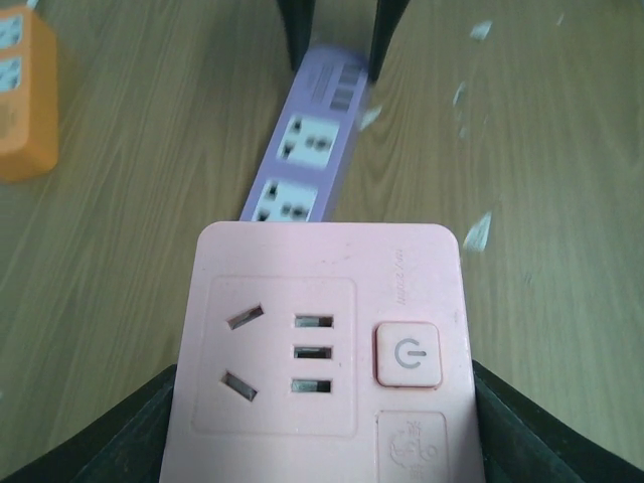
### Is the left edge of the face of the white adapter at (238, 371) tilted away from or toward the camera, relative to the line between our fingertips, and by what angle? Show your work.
Normal (right, down, forward): x=-0.06, y=-0.40, z=-0.92
Line between the fingertips: x=1.00, y=-0.01, z=0.00
Result: 3 degrees away

